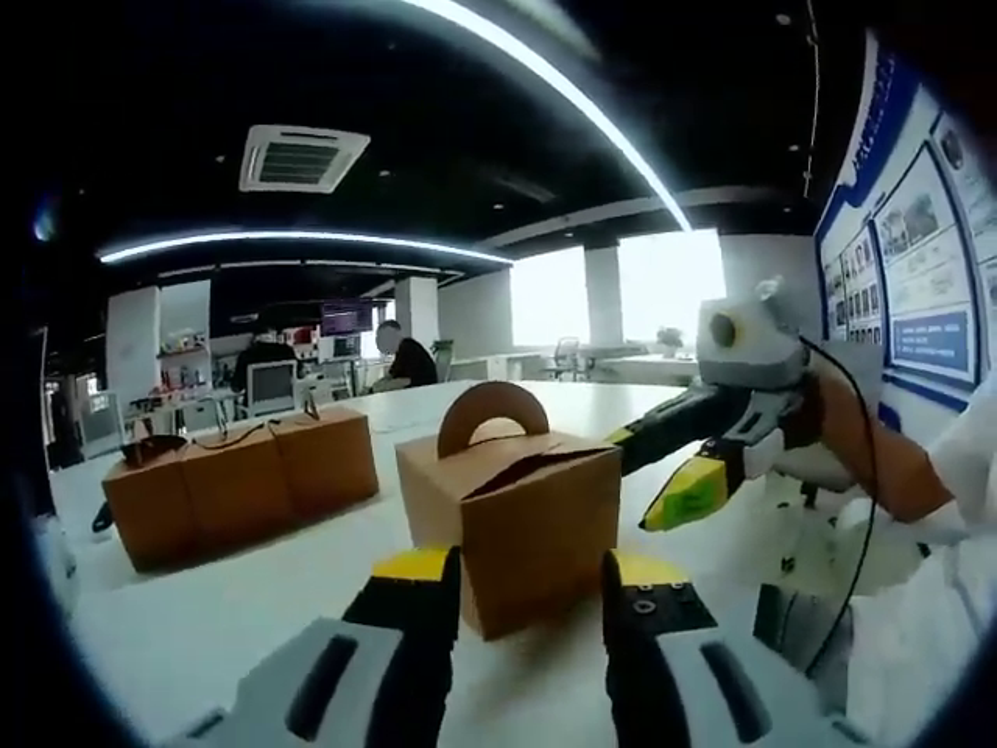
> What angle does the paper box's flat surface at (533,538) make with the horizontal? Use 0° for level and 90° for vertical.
90 degrees
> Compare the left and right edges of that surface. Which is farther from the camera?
right
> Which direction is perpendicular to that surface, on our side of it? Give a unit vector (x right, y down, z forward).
[0.48, 0.04, -0.88]
